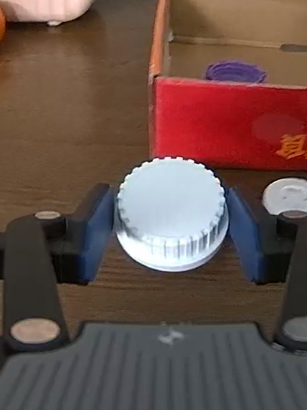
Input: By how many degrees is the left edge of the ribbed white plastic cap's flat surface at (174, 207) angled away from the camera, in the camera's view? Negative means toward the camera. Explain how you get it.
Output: Normal (right, down, forward): [-0.08, -0.62, -0.78]
Result: 4
